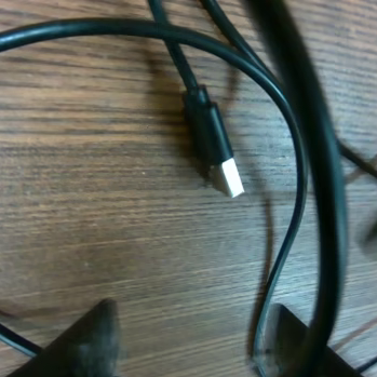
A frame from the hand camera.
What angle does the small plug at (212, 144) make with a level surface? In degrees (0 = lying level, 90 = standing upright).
4 degrees

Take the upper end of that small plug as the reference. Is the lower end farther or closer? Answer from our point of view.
Farther

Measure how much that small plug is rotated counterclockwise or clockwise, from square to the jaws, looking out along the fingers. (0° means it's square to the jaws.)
CCW by 23 degrees

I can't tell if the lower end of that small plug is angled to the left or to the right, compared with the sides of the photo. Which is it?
Right

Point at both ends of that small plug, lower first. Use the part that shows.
(233, 197) and (190, 89)

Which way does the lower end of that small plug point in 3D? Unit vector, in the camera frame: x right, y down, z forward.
[0.38, 0.85, 0.35]

